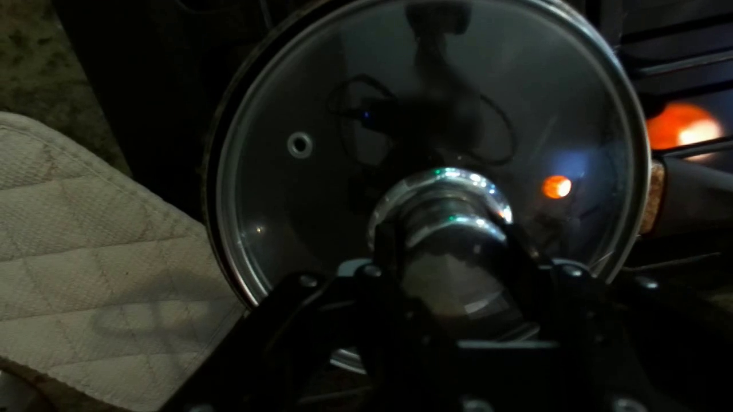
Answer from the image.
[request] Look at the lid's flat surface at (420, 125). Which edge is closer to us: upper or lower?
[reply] Upper
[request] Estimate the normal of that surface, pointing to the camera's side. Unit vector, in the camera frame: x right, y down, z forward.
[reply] x=0.03, y=0.42, z=-0.91
